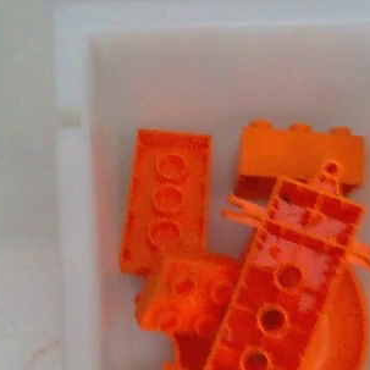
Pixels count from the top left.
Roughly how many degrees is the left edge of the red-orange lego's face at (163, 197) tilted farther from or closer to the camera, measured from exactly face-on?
7 degrees farther from the camera

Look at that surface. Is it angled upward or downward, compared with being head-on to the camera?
upward

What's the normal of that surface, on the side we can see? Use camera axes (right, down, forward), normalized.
x=-0.07, y=-0.46, z=-0.88

